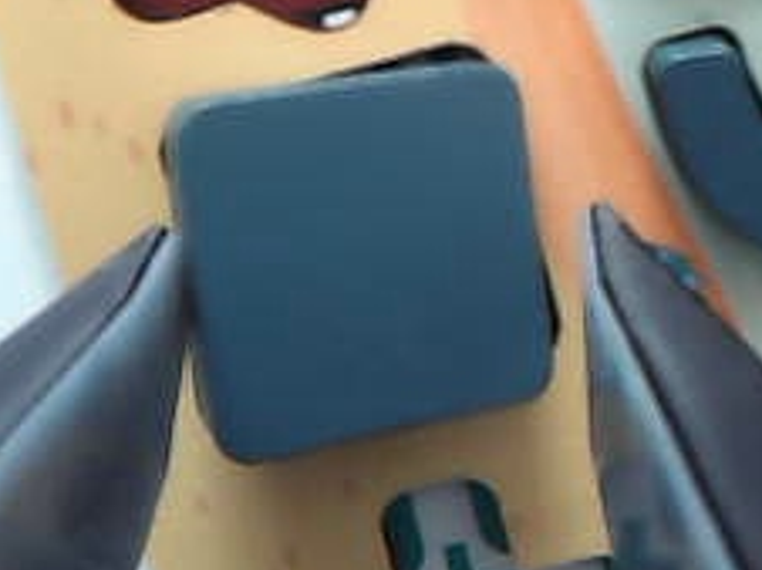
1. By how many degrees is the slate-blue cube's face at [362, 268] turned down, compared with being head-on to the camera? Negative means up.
16
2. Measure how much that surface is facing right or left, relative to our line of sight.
8° right
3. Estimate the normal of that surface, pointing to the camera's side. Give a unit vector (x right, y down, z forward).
(0.14, 0.29, -0.95)
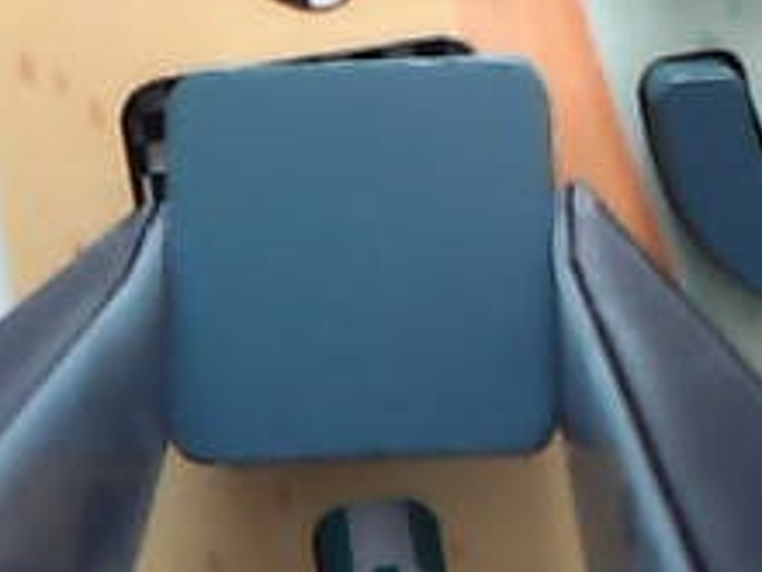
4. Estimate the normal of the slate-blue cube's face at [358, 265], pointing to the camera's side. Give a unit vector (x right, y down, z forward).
(-0.08, 0.08, -0.99)
